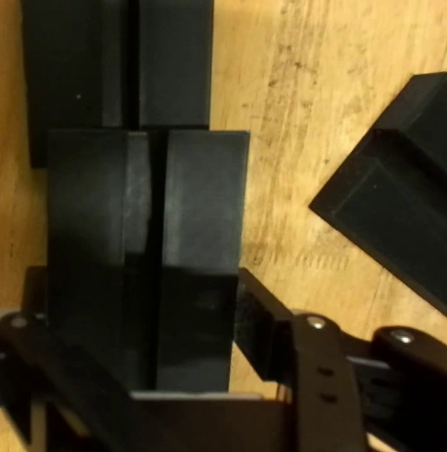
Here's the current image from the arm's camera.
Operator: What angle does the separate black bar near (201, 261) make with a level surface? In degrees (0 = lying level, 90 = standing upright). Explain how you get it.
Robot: Ends: upper (211, 130); lower (190, 394)
Axis, lower to upper (right, down, forward): (0.08, -0.98, -0.16)
Up: (0.44, 0.23, -0.87)
Result: 3°
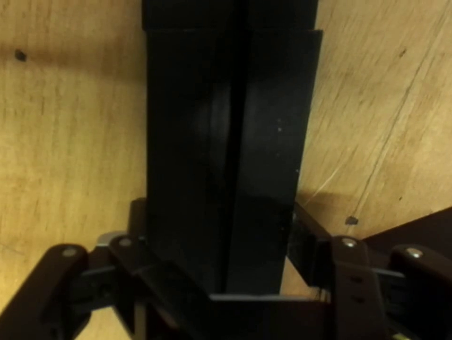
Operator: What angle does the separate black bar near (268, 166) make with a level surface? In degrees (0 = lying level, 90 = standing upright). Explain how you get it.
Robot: Ends: upper (283, 30); lower (254, 298)
Axis, lower to upper (right, down, forward): (0.06, -0.94, -0.35)
Up: (0.21, 0.32, -0.92)
Result: 2°
